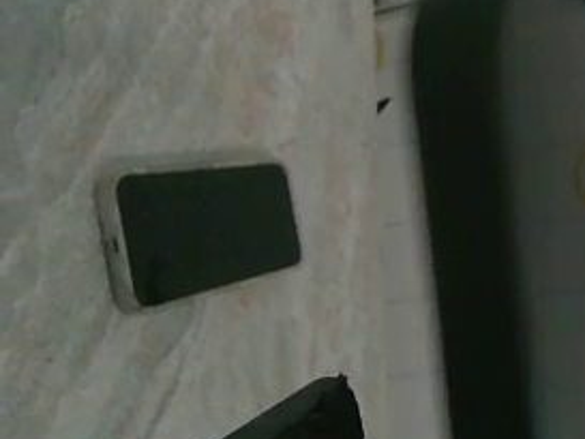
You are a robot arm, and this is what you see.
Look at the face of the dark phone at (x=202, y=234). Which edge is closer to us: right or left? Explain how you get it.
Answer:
Normal (right, down, forward): x=0.82, y=-0.17, z=-0.54
Result: left
